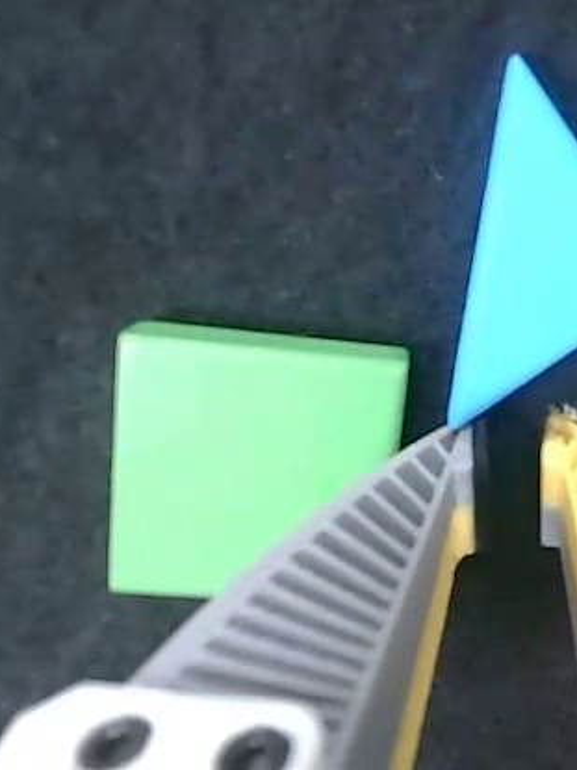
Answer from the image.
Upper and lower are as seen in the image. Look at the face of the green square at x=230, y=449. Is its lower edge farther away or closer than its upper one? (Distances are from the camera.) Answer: farther away
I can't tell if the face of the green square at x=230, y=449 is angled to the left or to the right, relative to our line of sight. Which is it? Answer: left
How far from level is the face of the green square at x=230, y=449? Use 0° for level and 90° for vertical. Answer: 1°
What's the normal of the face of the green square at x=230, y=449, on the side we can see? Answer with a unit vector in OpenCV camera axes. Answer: [-0.19, 0.31, -0.93]
